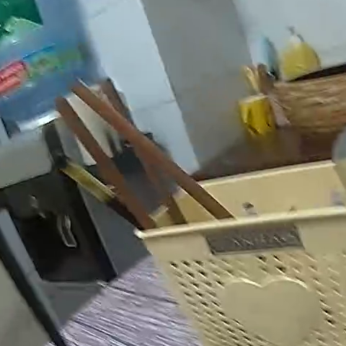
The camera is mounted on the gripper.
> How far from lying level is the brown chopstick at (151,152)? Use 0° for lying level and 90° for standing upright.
60 degrees
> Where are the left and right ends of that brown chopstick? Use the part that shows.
(74,84) and (229,221)
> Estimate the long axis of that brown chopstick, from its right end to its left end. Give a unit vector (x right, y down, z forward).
x=-0.74, y=-0.67, z=0.05
